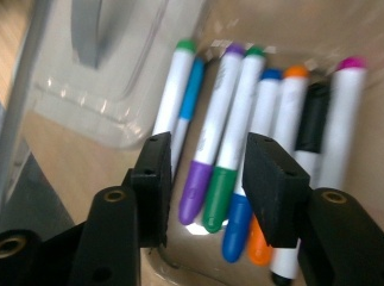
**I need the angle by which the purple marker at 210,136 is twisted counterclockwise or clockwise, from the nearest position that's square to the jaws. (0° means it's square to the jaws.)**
Clockwise by 17 deg.

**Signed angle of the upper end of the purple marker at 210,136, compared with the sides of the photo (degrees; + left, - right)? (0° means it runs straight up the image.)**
-16

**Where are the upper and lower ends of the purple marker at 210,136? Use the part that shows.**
237,44 and 184,224

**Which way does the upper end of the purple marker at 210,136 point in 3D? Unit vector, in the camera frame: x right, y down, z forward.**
x=0.28, y=-0.96, z=-0.01

